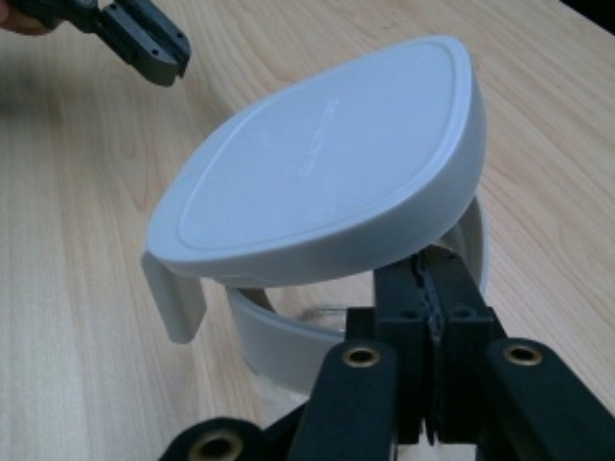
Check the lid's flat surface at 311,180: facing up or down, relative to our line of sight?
up

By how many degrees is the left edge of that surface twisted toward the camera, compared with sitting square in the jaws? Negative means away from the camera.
-22

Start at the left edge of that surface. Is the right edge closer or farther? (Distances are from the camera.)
closer

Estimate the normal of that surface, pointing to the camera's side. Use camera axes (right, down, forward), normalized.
(-0.46, -0.68, -0.57)

